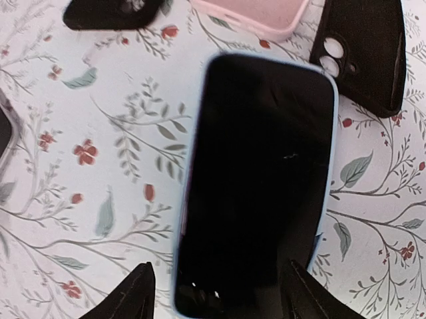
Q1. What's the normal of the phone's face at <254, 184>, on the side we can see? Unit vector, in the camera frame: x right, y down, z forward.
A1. x=0.02, y=-0.01, z=-1.00

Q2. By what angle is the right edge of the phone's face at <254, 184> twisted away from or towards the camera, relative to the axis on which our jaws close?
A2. away from the camera by 2°

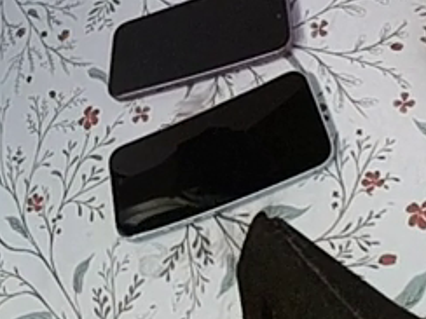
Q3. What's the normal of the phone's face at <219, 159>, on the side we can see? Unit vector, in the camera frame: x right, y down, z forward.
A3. x=-0.35, y=-0.37, z=-0.86

